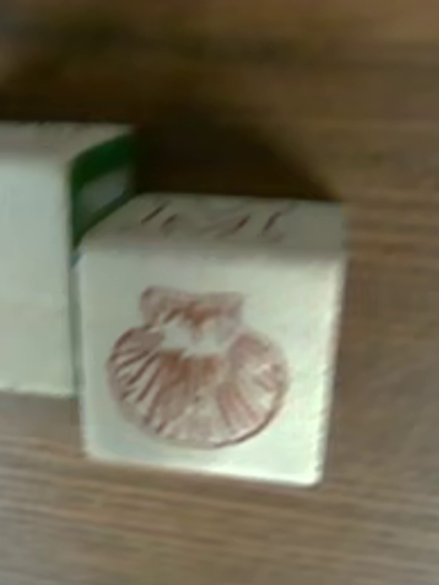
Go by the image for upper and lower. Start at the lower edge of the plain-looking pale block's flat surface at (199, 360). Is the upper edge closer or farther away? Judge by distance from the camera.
Closer

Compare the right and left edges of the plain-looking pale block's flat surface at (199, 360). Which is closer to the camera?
The right edge

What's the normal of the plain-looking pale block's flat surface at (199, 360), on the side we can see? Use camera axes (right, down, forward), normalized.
x=-0.17, y=0.28, z=-0.94

